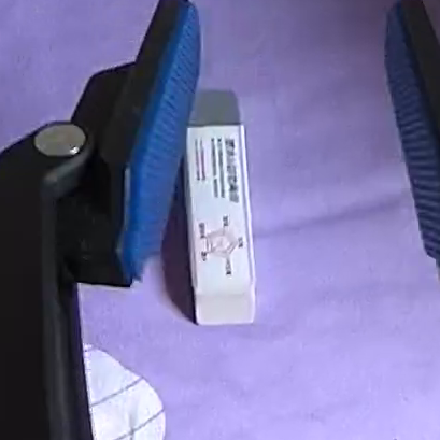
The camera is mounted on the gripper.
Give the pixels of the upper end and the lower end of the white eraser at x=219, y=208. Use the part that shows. x=213, y=91 and x=227, y=324
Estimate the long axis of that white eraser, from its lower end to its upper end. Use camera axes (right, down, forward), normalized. x=-0.04, y=-1.00, z=0.03
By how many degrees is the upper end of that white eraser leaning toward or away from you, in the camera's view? 3° away
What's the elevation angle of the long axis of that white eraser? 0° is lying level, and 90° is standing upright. 4°
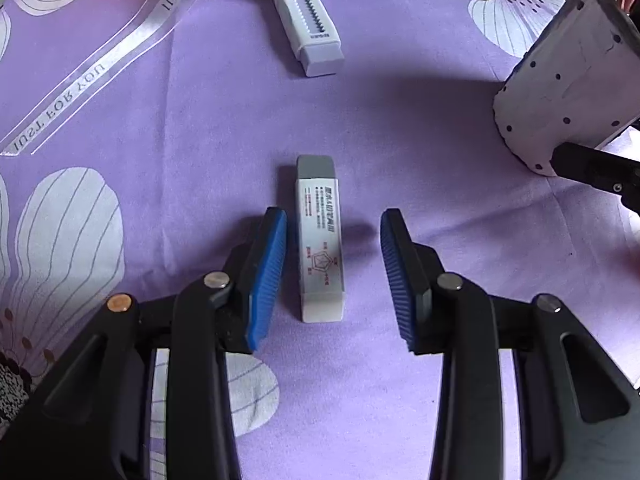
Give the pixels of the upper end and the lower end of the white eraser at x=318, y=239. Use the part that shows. x=314, y=154 and x=324, y=322
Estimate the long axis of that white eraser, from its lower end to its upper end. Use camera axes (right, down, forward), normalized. x=-0.06, y=-0.99, z=0.14
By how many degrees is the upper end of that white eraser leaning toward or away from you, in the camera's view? 9° away
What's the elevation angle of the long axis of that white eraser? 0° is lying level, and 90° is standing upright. 4°
